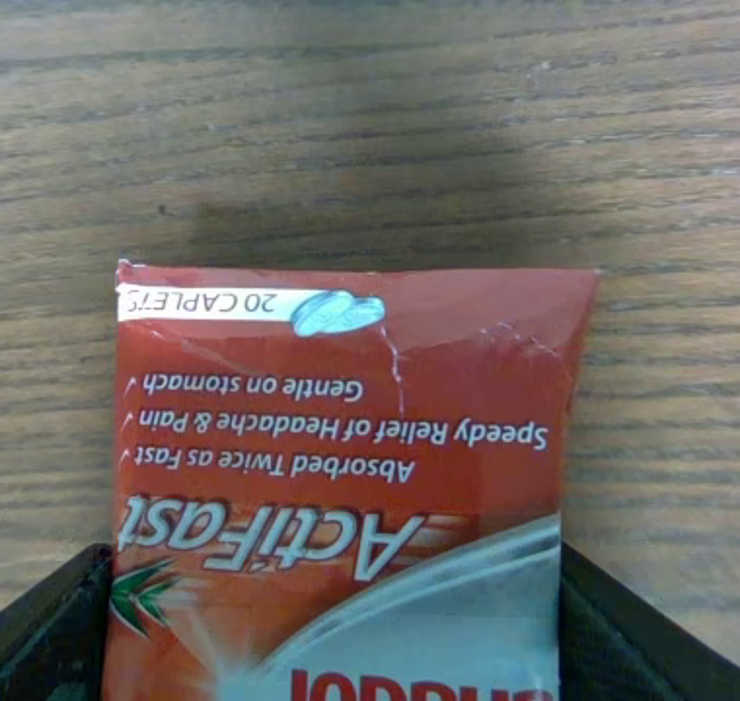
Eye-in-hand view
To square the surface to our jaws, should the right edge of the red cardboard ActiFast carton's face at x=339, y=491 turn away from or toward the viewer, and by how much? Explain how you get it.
Normal (right, down, forward): x=0.01, y=-0.10, z=-0.99
Line between the fingertips: x=1.00, y=0.01, z=0.09
Result: turn it 5 deg away from the viewer
